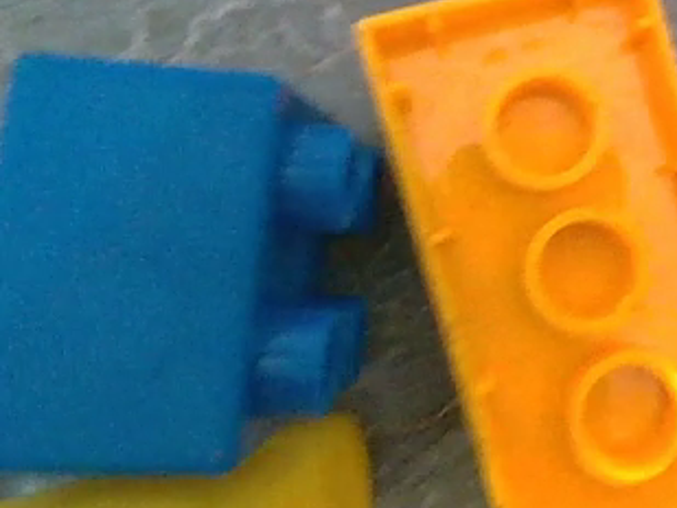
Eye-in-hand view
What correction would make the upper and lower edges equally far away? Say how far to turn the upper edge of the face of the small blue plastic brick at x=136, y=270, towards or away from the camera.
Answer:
turn it 1° away from the camera
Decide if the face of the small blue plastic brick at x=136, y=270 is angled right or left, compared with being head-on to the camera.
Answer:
left
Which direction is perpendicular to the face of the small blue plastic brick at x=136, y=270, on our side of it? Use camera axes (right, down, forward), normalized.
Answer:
(-0.14, 0.01, -0.99)
